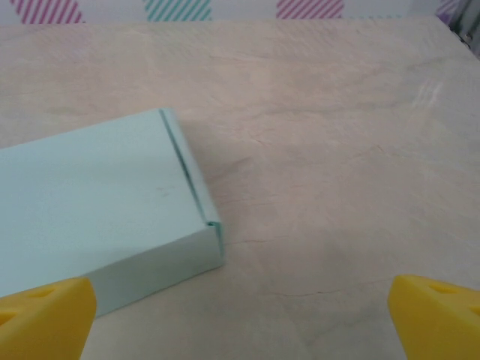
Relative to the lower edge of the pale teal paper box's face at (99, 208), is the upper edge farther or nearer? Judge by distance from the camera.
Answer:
farther
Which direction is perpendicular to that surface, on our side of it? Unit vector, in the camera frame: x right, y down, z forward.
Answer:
x=-0.01, y=-0.62, z=-0.78
